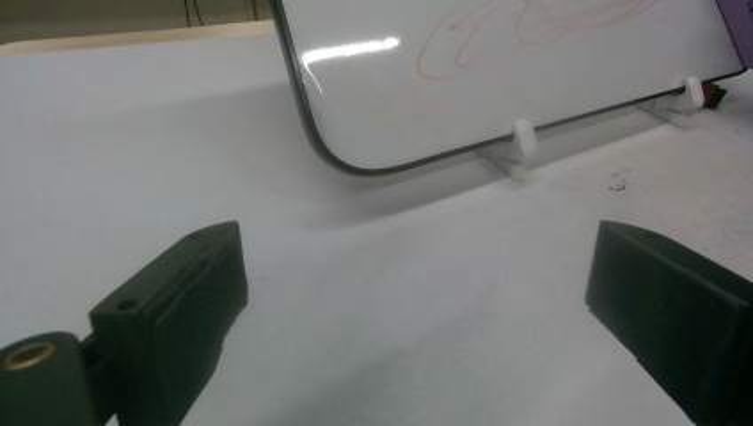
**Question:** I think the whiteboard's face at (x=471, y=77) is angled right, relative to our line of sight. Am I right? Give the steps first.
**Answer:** Normal (right, down, forward): (0.40, 0.03, -0.92)
Result: yes

